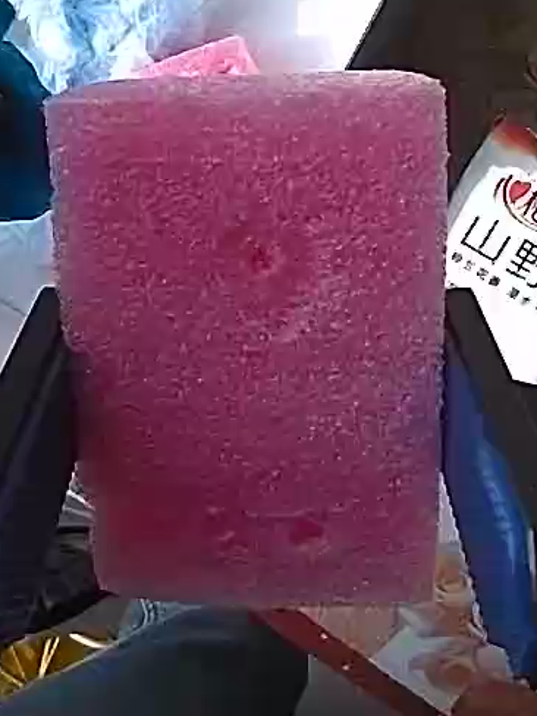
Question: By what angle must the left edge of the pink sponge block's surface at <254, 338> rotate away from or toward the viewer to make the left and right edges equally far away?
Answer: turn it toward the viewer by 4 degrees

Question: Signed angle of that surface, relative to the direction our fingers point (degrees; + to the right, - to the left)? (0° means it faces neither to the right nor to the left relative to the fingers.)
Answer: -4

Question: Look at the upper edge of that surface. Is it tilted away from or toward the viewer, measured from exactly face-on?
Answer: toward

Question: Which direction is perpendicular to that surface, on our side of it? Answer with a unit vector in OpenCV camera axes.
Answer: x=-0.05, y=0.29, z=-0.96

